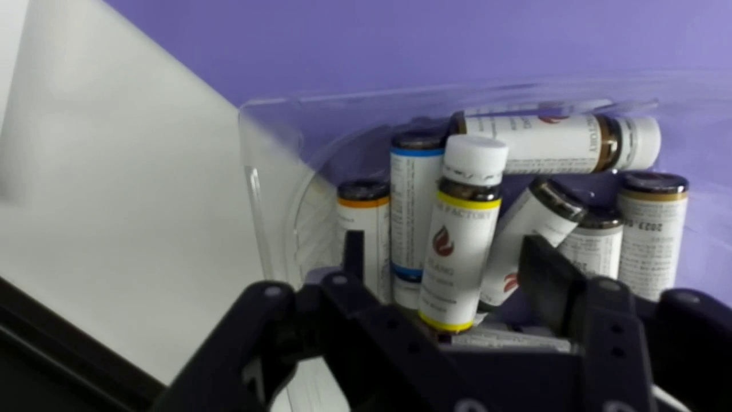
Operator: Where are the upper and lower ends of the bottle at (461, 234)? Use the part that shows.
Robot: (481, 137) and (441, 332)
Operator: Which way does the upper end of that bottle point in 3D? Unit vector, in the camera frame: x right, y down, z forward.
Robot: (0.10, -0.93, -0.35)
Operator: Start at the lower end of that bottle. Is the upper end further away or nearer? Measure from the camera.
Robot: Nearer.
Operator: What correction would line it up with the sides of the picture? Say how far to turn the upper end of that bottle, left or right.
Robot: Turn it left by 11 degrees.
